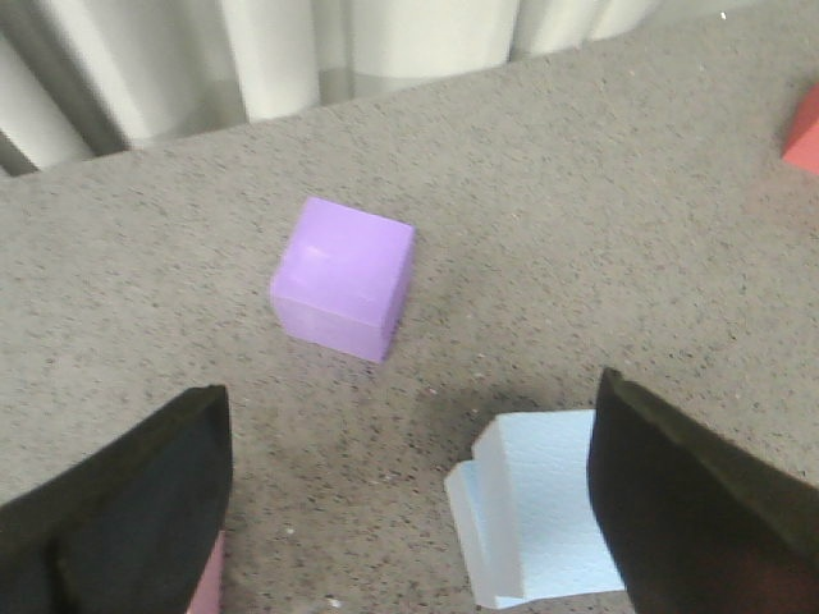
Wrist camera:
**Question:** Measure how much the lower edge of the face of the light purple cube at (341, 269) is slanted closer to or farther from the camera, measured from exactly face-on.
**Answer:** closer to the camera by 25°

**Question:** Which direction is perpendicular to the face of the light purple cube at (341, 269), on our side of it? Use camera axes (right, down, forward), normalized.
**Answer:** x=0.07, y=-0.36, z=-0.93

